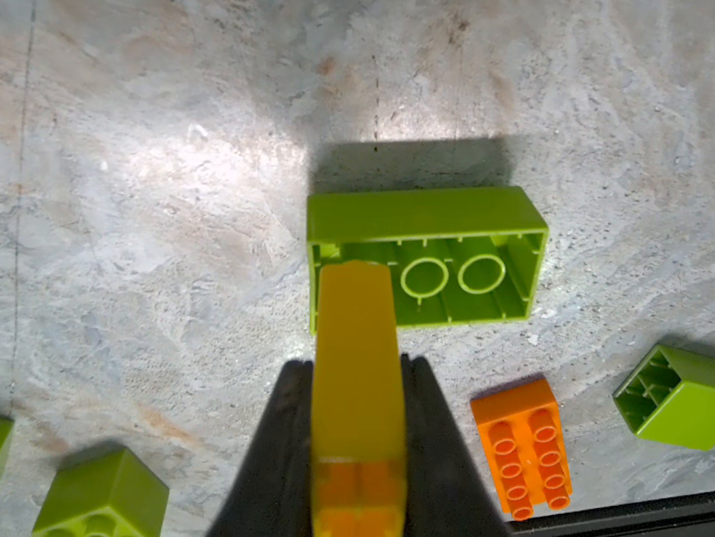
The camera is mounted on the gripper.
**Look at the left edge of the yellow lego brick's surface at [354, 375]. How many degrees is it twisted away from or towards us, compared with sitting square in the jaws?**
4 degrees towards.

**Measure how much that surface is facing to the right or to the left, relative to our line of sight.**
5 degrees right.

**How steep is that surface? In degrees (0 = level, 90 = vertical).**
86 degrees.

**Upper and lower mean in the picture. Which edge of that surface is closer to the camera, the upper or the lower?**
Lower.

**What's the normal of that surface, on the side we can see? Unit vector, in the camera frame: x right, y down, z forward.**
(0.08, -0.70, -0.71)

